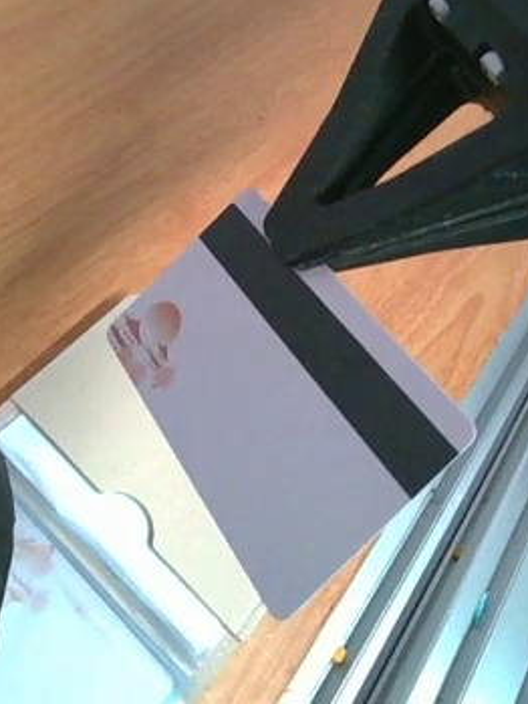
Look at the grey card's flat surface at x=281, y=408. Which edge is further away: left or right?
The left edge.
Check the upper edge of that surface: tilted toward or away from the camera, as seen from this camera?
Away from the camera.
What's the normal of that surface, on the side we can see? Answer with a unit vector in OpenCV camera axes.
[-0.51, -0.18, -0.84]
